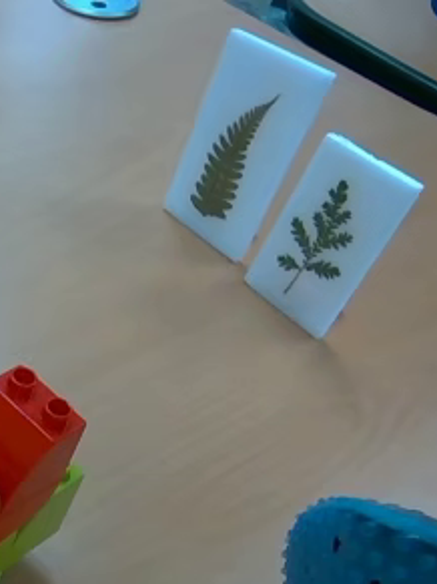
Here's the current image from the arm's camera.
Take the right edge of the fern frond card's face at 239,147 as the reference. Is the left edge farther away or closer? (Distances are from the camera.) Farther away.
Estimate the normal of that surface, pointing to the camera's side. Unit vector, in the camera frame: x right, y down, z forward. [-0.45, 0.16, -0.88]
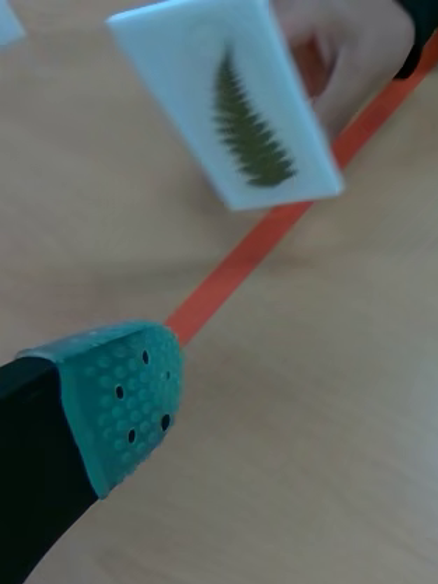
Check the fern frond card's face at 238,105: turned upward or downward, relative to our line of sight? Down.
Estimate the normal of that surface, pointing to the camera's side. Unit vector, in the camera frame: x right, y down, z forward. [-0.26, 0.77, -0.58]
